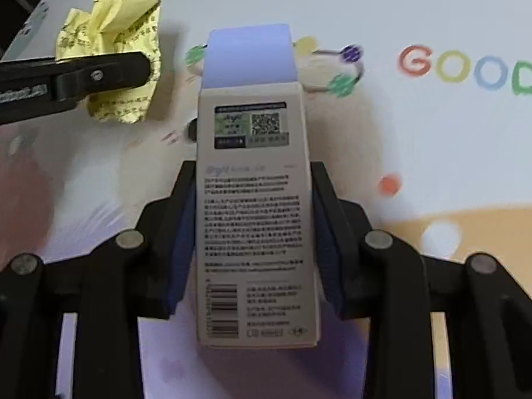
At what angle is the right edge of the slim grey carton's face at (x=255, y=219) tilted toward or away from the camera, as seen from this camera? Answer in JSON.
{"direction": "toward", "degrees": 8}
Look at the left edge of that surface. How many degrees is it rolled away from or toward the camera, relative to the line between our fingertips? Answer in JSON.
{"direction": "away", "degrees": 9}
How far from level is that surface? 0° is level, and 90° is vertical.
18 degrees
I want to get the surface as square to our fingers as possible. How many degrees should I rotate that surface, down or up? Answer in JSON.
{"turn": "down", "degrees": 43}
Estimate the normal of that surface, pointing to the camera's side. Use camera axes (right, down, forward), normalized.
(-0.11, -0.14, -0.98)
